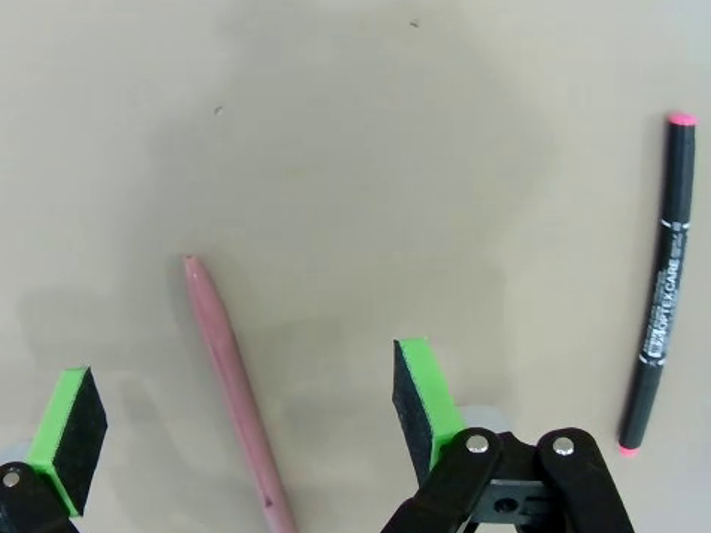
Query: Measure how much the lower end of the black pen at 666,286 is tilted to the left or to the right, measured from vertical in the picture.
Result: Left by 10 degrees
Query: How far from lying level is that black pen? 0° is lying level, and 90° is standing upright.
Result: 0 degrees
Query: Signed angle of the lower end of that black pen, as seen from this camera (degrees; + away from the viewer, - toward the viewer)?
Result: 29
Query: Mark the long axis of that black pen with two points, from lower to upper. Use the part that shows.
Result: 624,455 and 681,113
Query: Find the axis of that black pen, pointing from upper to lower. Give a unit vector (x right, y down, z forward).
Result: (0.08, 0.90, 0.42)
